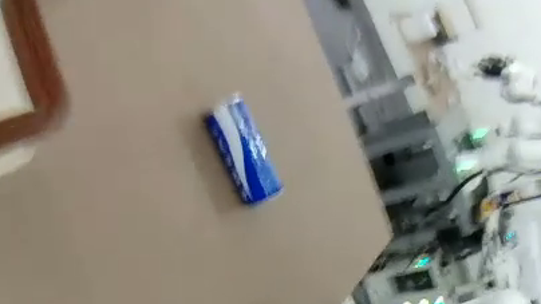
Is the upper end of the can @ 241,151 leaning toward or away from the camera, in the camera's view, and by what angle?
Toward by 3°.
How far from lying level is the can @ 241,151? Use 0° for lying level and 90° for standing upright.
1°.
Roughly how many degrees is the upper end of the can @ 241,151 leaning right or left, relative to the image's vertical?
Left by 23°.
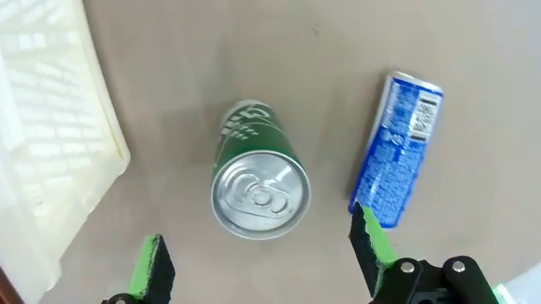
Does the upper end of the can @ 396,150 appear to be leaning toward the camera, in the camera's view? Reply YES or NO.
YES
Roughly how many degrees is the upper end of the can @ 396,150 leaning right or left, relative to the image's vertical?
Right by 17°.
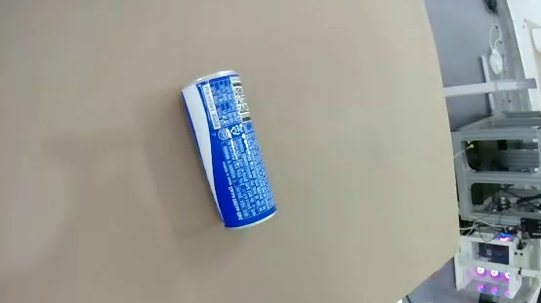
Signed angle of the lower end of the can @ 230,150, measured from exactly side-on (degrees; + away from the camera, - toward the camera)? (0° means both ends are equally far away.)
5
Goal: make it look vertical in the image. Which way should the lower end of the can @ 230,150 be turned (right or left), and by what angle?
Turn it left by 15°.
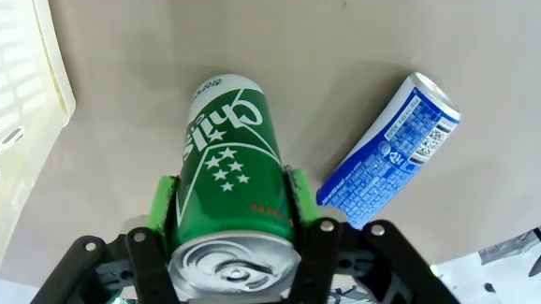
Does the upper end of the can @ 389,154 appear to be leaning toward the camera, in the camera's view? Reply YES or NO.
YES
